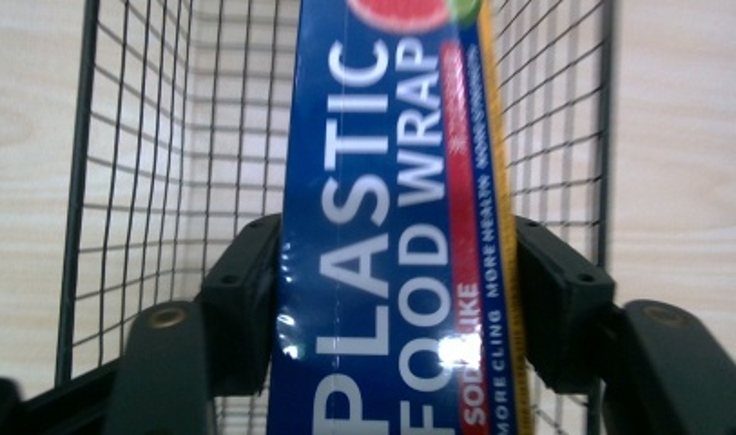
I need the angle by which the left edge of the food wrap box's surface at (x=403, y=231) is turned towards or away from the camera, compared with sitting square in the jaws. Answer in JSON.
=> {"direction": "away", "degrees": 2}
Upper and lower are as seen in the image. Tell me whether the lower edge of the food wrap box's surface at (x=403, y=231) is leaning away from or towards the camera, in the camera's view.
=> Towards
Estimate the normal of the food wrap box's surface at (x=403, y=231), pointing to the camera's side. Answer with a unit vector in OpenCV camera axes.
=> (0.00, -0.28, -0.96)
